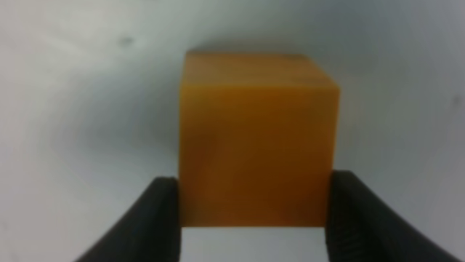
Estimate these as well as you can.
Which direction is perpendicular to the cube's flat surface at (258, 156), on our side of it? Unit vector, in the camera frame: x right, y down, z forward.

(0.09, 0.33, -0.94)

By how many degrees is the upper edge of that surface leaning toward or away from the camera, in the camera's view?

23 deg toward

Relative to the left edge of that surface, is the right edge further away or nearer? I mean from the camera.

Further away

